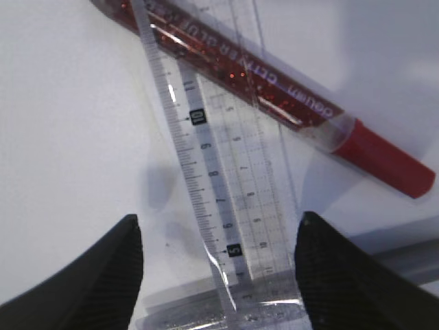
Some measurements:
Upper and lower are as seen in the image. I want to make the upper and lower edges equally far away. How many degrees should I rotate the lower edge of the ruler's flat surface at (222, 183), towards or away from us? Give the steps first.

Normal (right, down, forward): x=0.02, y=0.32, z=-0.95
Result: turn it towards us by 22 degrees

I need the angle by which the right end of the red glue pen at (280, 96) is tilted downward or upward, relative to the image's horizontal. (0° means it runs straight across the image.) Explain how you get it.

Ends: right (429, 189); left (141, 8)
Result: down by 32 degrees

